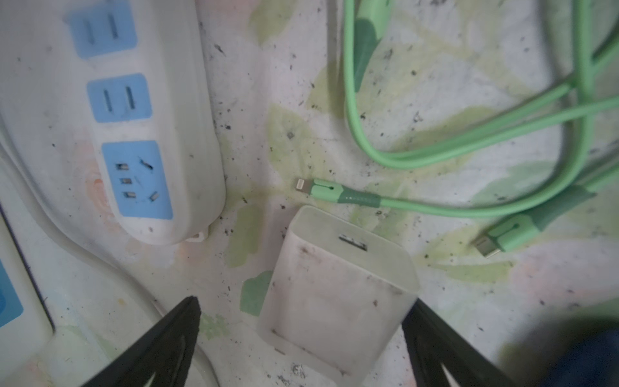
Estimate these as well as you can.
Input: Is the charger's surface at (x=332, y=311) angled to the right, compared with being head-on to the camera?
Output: No
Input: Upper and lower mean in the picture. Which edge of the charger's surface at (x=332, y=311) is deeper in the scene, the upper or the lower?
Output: Lower
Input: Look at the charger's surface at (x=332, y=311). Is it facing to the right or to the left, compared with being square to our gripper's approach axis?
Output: Left
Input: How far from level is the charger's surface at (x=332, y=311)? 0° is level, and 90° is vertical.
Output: 1 deg
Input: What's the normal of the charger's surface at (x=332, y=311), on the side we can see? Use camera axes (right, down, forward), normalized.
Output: (-0.22, 0.28, -0.94)
